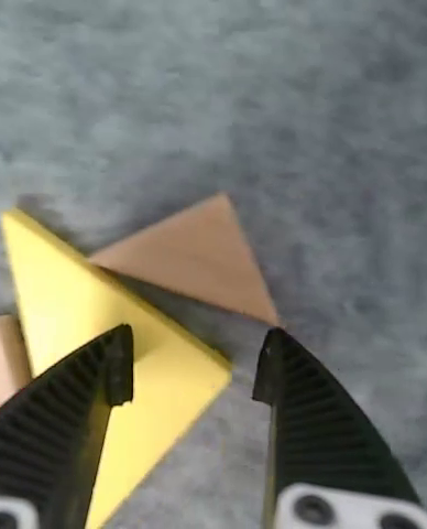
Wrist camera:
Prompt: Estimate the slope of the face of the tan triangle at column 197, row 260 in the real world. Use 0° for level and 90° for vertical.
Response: 3 degrees.

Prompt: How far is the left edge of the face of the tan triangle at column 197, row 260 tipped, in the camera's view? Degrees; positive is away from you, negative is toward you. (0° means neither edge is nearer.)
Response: -1

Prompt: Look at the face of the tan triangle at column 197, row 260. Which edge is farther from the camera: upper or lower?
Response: Lower.

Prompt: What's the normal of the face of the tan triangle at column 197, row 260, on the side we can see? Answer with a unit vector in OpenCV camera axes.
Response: x=0.05, y=0.29, z=-0.96

